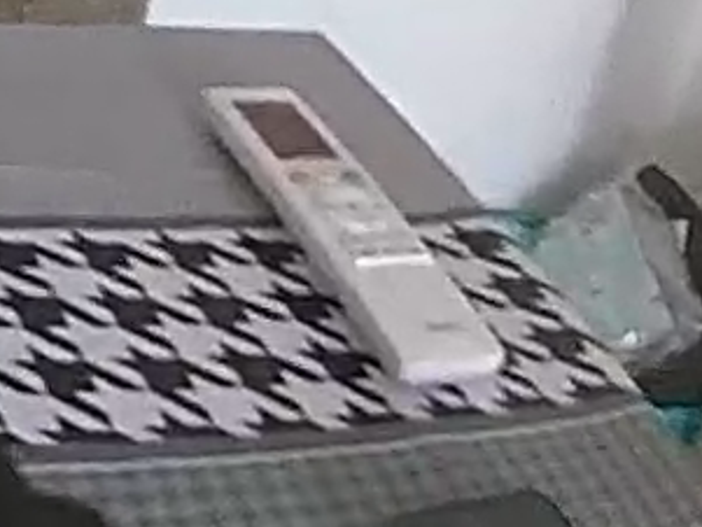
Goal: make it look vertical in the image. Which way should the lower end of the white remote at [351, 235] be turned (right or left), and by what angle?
turn it 39 degrees left
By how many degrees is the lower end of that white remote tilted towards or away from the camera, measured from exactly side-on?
43 degrees towards the camera
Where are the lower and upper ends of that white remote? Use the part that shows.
[475, 398] and [218, 76]
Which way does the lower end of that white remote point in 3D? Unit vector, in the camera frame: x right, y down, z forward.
(0.49, 0.57, -0.66)
